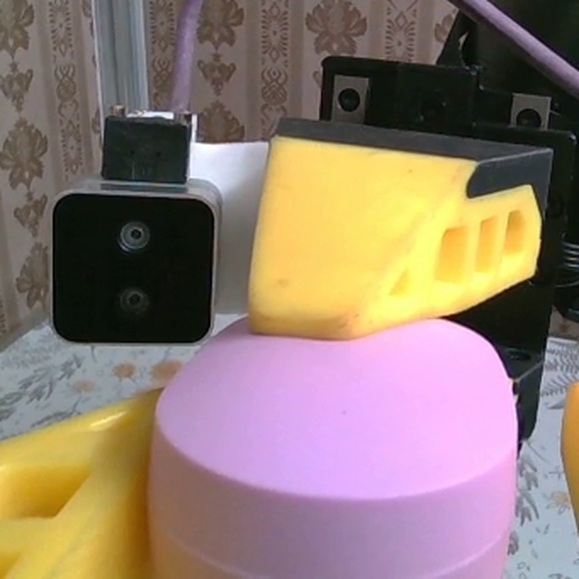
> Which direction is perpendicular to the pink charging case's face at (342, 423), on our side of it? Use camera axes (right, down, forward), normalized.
(0.06, -0.91, -0.40)
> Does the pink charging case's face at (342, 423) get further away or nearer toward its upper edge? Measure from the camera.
Further away.
